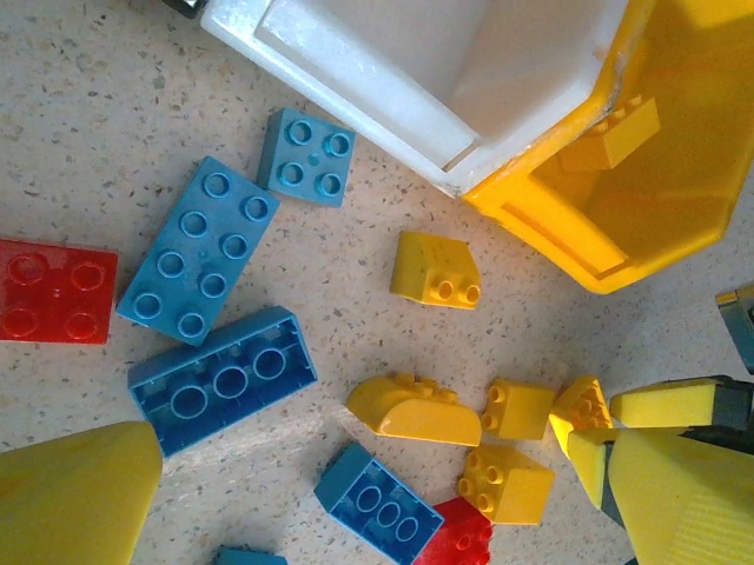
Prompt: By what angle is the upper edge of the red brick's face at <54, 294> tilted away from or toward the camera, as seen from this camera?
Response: toward by 9°

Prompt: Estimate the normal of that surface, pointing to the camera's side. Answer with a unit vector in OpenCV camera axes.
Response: [0.51, 0.13, -0.85]

